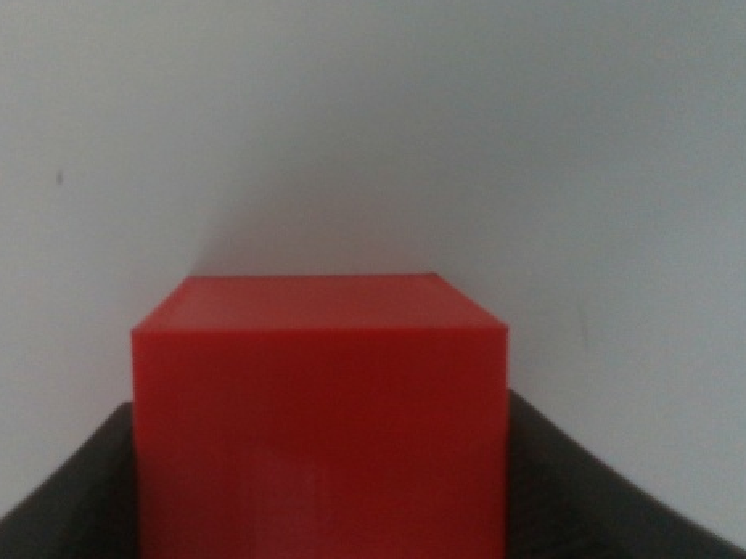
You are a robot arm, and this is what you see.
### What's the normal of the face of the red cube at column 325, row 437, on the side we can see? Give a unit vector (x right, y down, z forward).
x=0.14, y=0.07, z=-0.99

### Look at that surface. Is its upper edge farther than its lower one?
nope

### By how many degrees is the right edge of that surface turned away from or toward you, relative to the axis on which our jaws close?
away by 3°

